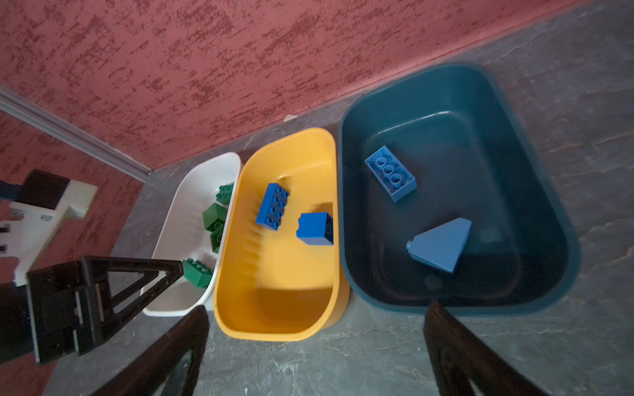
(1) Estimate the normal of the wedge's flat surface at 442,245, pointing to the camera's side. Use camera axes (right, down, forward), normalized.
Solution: x=-0.45, y=-0.43, z=-0.78
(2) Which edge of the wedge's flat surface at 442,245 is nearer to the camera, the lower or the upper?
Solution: Lower.
